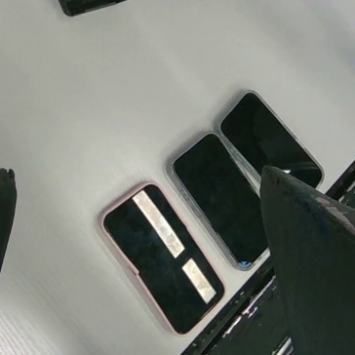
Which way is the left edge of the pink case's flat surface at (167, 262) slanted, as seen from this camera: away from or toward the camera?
toward the camera
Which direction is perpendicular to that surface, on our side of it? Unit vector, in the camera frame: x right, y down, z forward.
x=0.42, y=-0.05, z=-0.90
